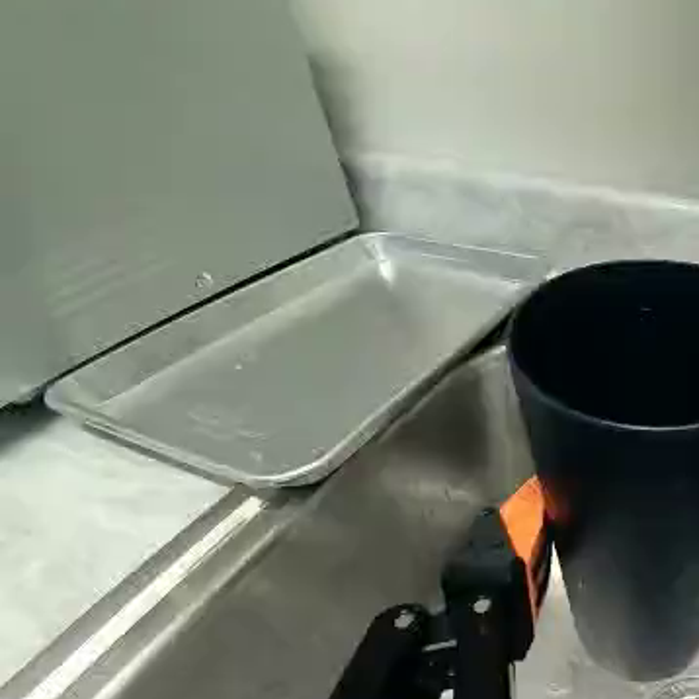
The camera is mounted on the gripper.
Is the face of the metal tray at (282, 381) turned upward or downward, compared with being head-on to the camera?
Upward
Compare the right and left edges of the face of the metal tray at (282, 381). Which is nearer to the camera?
The right edge
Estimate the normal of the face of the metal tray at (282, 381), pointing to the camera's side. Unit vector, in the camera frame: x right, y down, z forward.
(-0.24, -0.83, -0.49)
